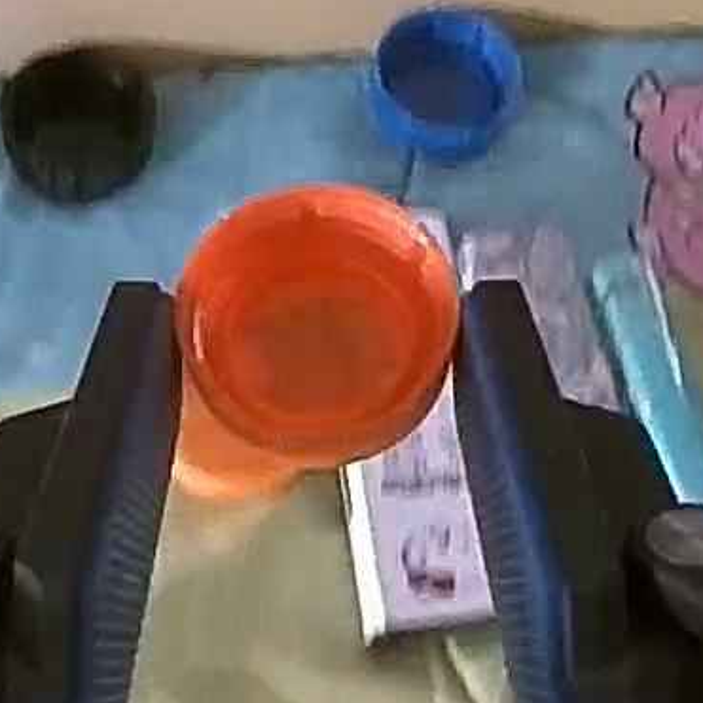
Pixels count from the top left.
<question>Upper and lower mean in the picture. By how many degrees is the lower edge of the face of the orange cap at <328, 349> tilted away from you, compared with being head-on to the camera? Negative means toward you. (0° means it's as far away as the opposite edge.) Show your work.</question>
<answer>Normal (right, down, forward): [0.03, 0.06, -1.00]
Result: 3</answer>
